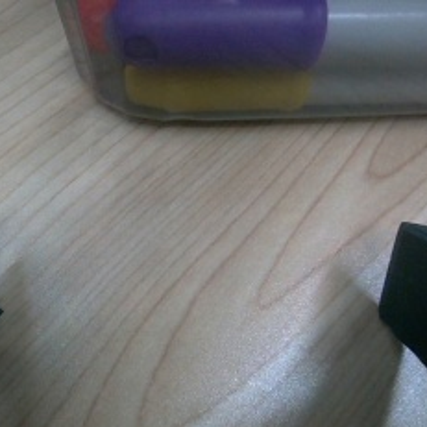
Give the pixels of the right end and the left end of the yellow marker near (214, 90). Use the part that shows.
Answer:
(308, 94) and (124, 87)
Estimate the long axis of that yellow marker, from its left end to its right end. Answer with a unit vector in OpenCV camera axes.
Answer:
[0.98, 0.03, 0.20]
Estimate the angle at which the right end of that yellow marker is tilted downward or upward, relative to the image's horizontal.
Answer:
2 degrees down
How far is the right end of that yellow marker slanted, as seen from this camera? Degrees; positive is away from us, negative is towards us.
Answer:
11
